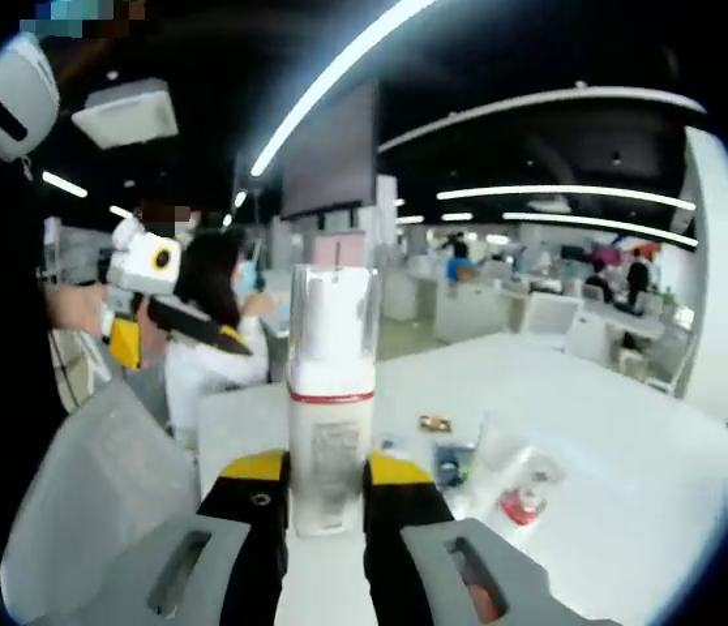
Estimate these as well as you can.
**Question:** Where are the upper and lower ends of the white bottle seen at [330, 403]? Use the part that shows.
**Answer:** [327, 266] and [332, 537]

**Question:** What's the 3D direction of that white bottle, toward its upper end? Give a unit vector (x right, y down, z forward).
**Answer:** [0.00, -0.99, -0.11]

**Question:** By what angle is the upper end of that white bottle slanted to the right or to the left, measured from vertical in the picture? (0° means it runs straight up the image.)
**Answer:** 1° to the left.

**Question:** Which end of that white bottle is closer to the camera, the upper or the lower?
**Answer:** The upper end.

